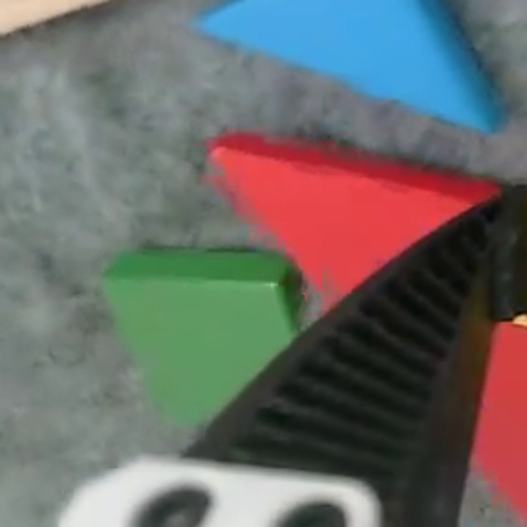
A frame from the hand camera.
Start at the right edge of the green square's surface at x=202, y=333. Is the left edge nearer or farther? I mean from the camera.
Farther.
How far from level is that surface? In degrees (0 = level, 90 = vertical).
3 degrees.
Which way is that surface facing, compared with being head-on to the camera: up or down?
Down.
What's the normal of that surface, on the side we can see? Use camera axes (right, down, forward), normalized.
(-0.38, 0.67, -0.64)
